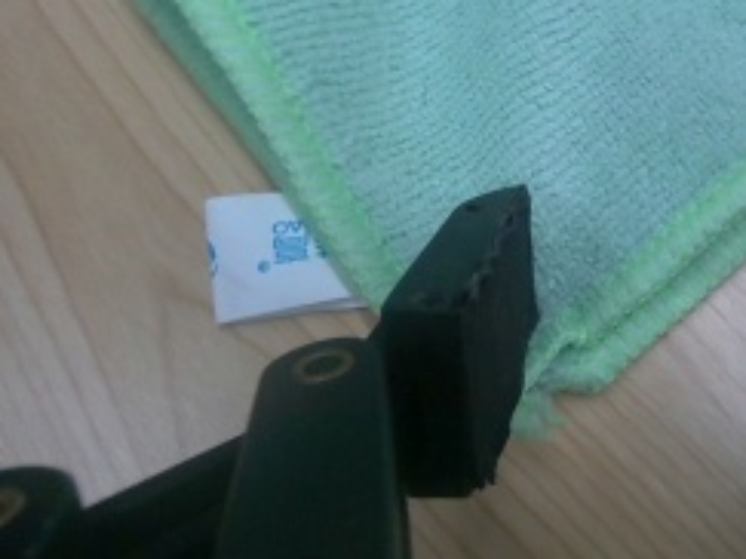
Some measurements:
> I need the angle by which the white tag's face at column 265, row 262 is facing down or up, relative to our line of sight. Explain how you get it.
Normal (right, down, forward): x=-0.34, y=-0.24, z=-0.91
Result: up by 18°
